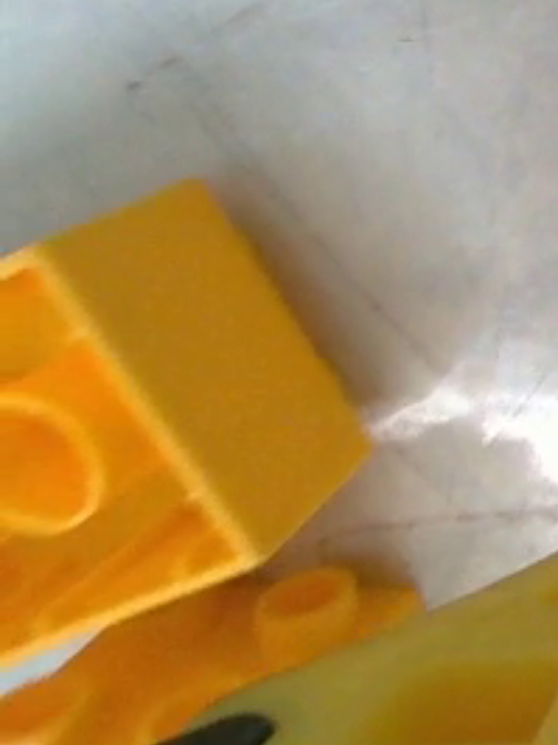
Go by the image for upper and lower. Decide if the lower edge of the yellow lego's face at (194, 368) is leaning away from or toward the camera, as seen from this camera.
toward
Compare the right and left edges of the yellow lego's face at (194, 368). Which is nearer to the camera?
left
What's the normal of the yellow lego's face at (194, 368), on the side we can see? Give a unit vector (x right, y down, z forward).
(0.68, -0.32, -0.66)
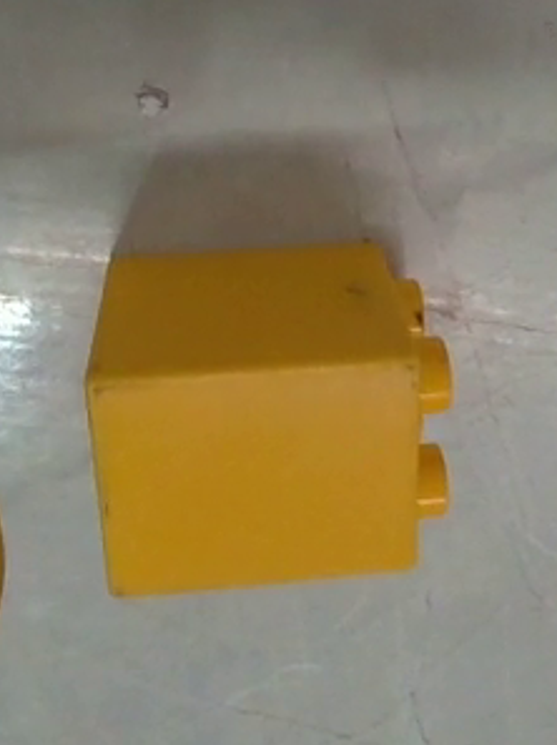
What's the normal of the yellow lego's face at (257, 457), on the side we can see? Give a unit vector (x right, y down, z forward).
(0.07, 0.53, -0.84)
